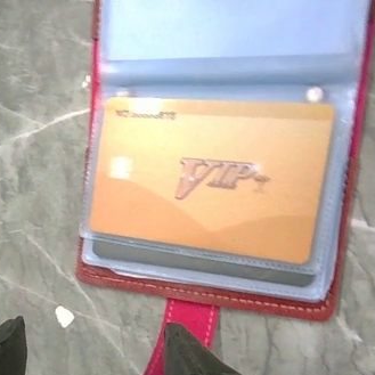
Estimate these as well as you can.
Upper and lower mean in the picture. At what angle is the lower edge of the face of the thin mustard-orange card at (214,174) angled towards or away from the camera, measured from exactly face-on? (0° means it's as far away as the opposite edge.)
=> Towards the camera by 6°
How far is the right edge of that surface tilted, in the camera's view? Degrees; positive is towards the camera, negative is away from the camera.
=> 13
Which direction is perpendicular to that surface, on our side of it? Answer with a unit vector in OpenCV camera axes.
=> (-0.27, -0.07, -0.96)
